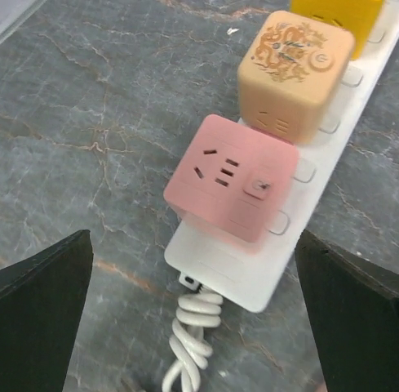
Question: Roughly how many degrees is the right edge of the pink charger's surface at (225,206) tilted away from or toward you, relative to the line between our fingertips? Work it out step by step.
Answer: Normal (right, down, forward): (-0.14, -0.26, -0.95)
Line between the fingertips: (1.00, 0.00, 0.01)
Result: toward by 8 degrees

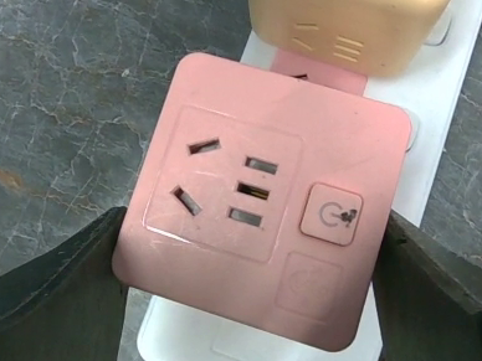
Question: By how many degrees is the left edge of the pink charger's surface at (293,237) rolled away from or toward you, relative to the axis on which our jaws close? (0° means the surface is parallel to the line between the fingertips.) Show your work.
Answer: Normal (right, down, forward): (-0.10, -0.08, -0.99)
Line between the fingertips: (1.00, 0.00, -0.03)
Result: away by 4 degrees

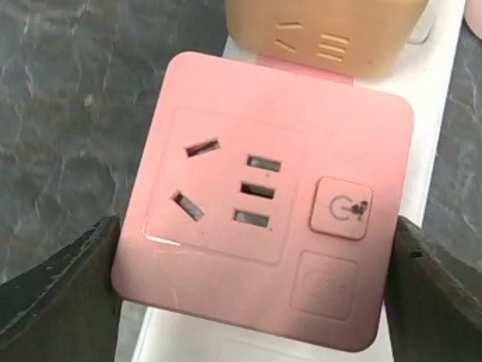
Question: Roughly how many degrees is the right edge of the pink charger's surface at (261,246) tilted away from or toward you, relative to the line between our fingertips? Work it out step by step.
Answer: Normal (right, down, forward): (-0.03, -0.21, -0.98)
Line between the fingertips: (1.00, 0.00, -0.03)
Result: 0 degrees

